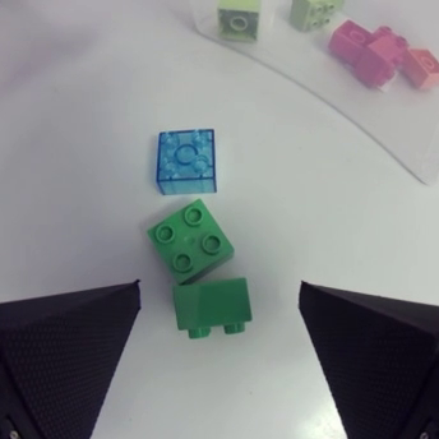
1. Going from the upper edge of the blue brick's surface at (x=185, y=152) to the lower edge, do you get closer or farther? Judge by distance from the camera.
Closer.
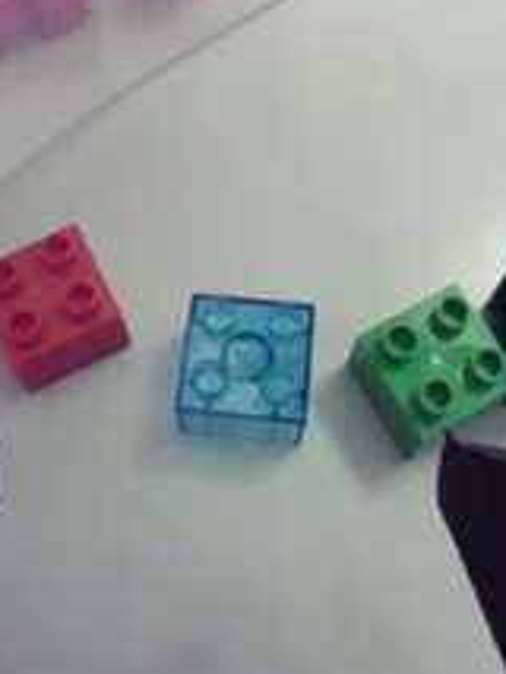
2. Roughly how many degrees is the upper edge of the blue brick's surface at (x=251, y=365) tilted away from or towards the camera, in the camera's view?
20 degrees away.
